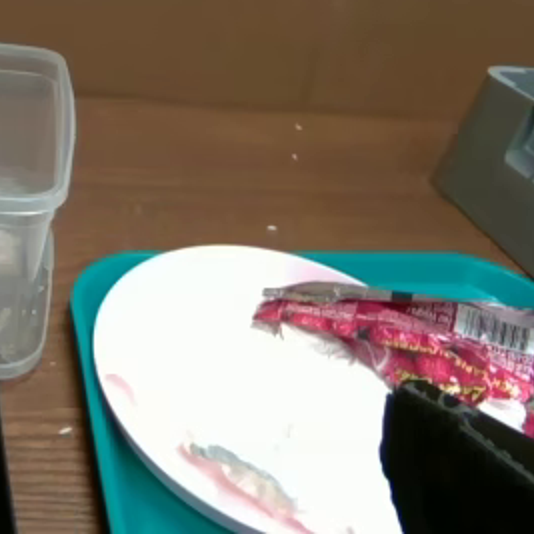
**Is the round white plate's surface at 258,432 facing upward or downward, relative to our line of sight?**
Upward

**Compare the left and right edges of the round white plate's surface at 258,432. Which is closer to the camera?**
The left edge

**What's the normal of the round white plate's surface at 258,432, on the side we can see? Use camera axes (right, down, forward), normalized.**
x=0.30, y=-0.78, z=-0.55

